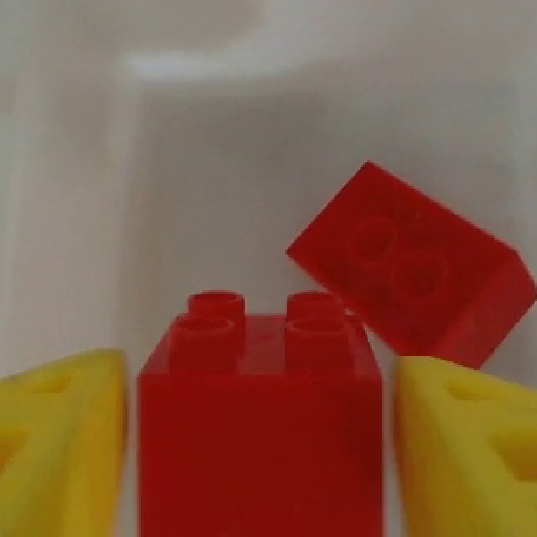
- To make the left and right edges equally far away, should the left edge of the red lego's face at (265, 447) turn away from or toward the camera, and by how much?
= turn it 1° away from the camera
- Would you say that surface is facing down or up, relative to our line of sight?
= down
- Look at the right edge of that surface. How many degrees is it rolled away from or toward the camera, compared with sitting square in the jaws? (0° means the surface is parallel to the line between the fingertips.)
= 1° away
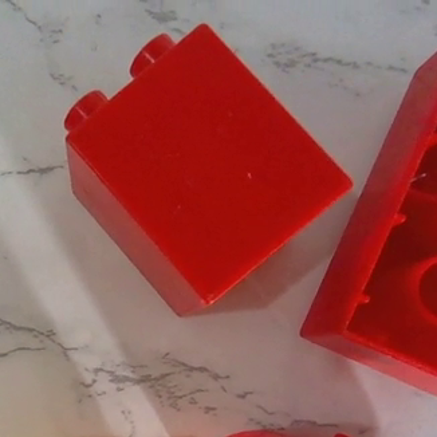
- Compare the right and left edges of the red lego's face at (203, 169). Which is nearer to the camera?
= left
